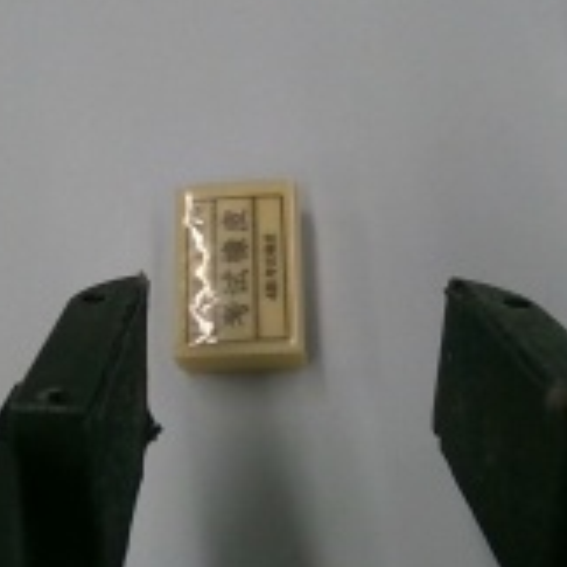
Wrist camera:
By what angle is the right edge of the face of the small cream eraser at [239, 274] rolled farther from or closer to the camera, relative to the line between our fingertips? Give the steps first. Normal (right, down, forward): (-0.05, -0.32, -0.95)
Line between the fingertips: (1.00, 0.01, 0.09)
Result: closer to the camera by 8°
